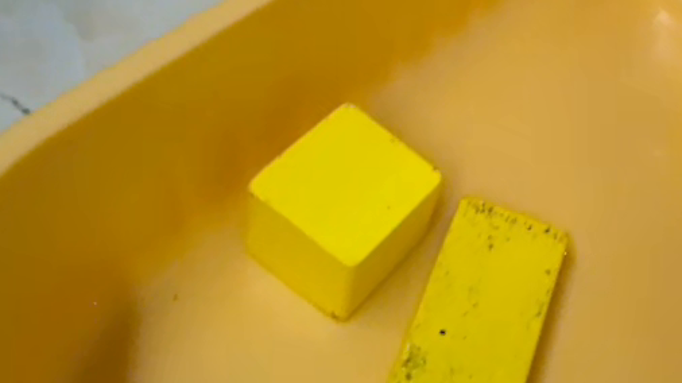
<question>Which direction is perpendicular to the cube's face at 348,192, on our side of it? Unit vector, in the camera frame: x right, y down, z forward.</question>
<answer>(0.06, -0.44, -0.90)</answer>
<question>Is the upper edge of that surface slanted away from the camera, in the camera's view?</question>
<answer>Yes</answer>
